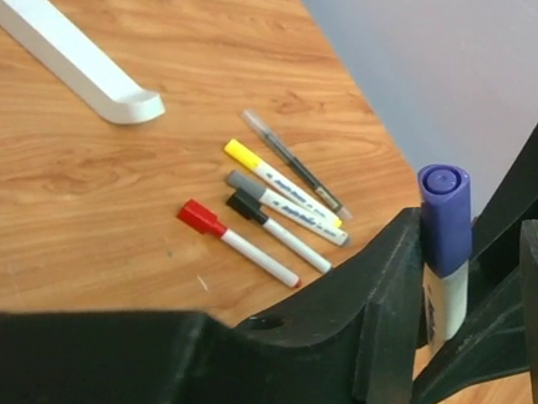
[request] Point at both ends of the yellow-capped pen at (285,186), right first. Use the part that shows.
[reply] (340,225) and (226,144)
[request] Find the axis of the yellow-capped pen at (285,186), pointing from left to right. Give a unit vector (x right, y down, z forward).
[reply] x=0.80, y=0.59, z=0.15
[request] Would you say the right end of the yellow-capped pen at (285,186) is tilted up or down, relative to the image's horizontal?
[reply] Down
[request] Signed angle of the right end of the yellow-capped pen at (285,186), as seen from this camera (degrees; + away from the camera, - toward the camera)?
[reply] 9
